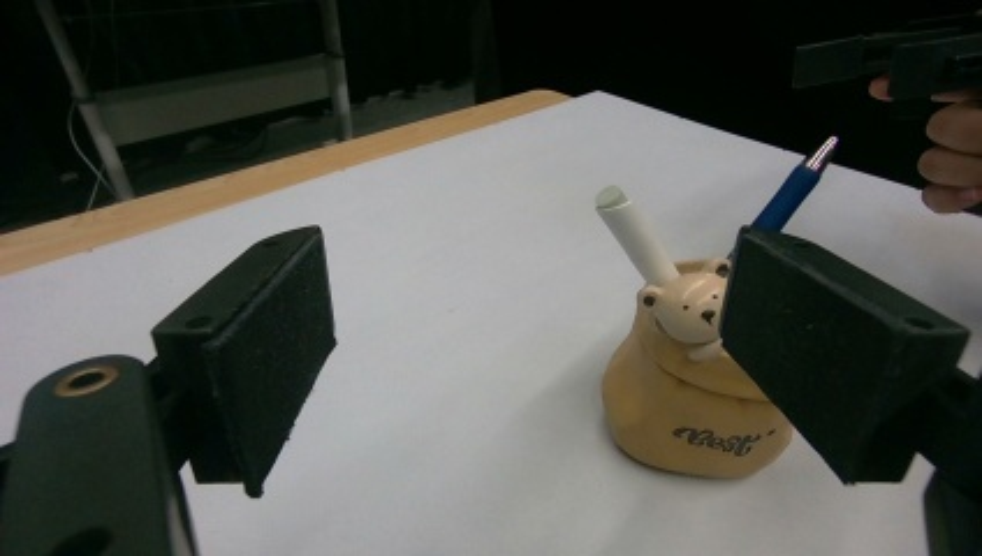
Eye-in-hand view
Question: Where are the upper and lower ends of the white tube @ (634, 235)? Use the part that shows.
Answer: (602, 189) and (666, 282)

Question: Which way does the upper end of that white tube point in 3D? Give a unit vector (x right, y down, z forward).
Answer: x=-0.60, y=-0.62, z=-0.50

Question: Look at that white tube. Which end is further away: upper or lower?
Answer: the lower end

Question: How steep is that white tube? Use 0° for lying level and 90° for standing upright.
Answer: 51°

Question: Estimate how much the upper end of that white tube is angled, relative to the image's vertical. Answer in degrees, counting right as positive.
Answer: -35

